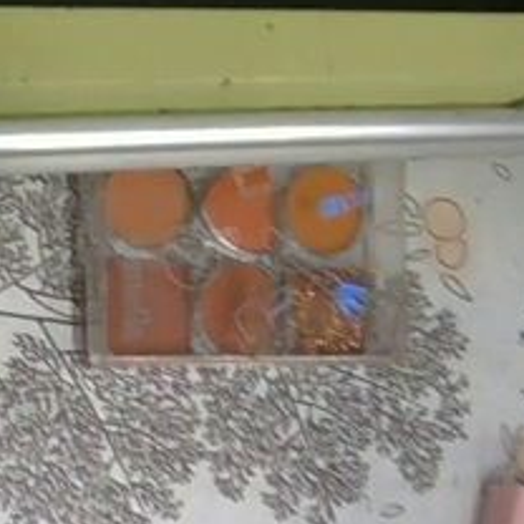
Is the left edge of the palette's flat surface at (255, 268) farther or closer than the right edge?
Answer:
Closer
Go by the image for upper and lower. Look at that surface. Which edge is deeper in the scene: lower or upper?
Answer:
Upper
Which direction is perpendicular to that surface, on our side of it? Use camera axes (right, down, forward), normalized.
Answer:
[0.48, -0.13, -0.87]
